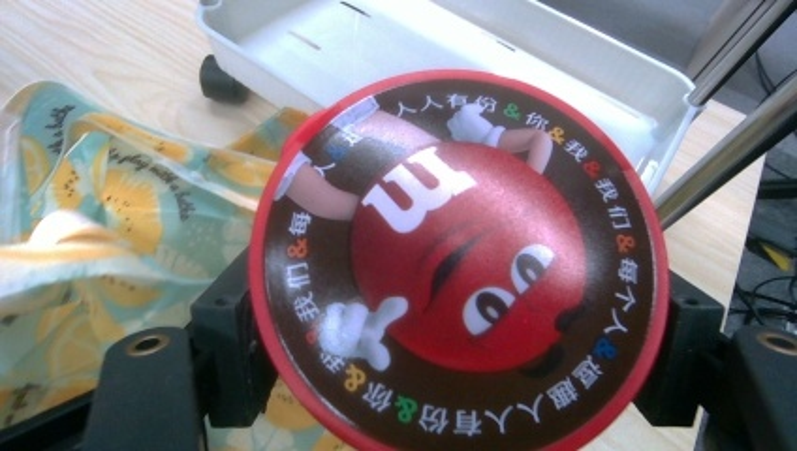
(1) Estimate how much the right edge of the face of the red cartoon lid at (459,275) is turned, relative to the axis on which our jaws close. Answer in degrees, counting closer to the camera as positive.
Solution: 0
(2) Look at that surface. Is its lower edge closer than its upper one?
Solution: Yep.
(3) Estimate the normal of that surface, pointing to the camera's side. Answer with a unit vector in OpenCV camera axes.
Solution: [0.01, -0.26, -0.97]
